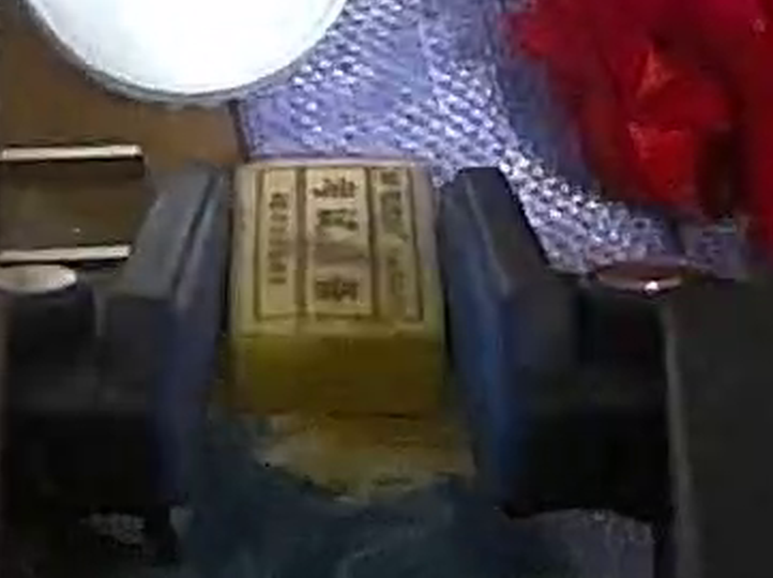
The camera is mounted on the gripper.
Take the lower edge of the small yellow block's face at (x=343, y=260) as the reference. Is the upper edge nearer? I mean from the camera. nope
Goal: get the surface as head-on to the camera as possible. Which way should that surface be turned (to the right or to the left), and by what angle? turn it 1 degree right
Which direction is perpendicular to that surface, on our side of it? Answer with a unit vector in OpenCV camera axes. (0.00, -0.56, -0.83)
